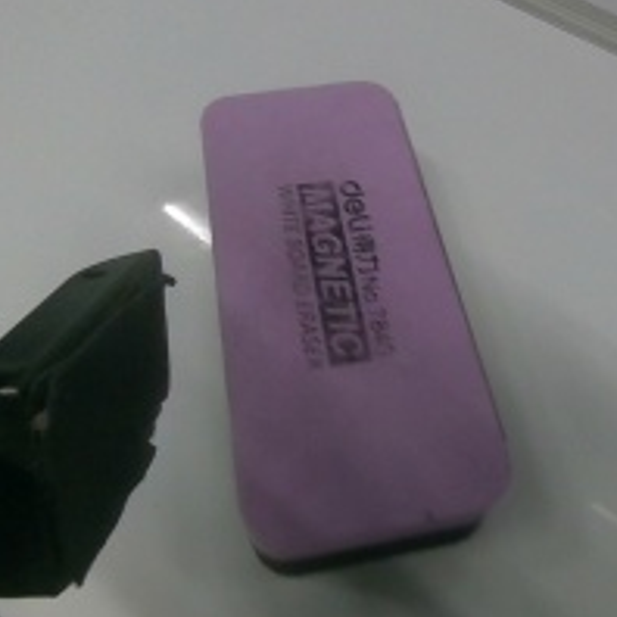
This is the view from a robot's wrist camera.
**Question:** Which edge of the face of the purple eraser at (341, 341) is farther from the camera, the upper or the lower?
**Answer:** Upper

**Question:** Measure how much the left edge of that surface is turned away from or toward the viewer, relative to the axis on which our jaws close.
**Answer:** 1 degree toward

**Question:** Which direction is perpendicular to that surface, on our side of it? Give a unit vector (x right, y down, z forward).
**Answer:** x=-0.04, y=-0.46, z=-0.89

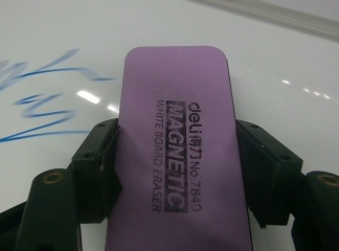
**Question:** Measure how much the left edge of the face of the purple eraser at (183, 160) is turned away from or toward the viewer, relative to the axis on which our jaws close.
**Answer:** 3 degrees away

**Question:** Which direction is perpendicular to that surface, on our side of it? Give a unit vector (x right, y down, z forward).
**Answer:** x=0.02, y=-0.35, z=-0.94

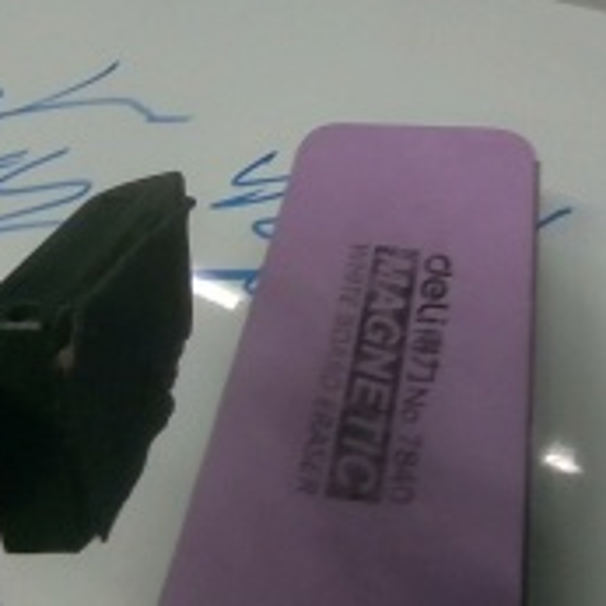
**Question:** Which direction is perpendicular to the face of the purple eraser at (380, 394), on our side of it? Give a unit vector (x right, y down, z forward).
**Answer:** x=-0.17, y=-0.52, z=-0.83

